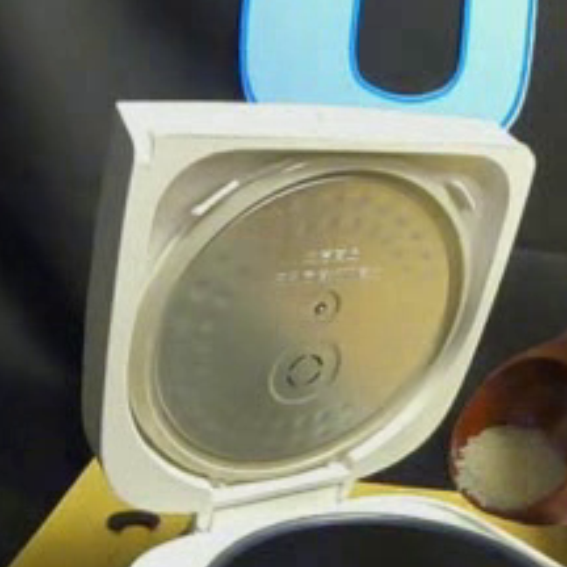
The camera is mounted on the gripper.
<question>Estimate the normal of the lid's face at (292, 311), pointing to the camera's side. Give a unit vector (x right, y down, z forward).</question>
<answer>[0.48, 0.47, -0.74]</answer>
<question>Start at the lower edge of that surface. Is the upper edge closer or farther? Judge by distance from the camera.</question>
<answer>Closer</answer>
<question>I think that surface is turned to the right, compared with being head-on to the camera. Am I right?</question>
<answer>Yes</answer>
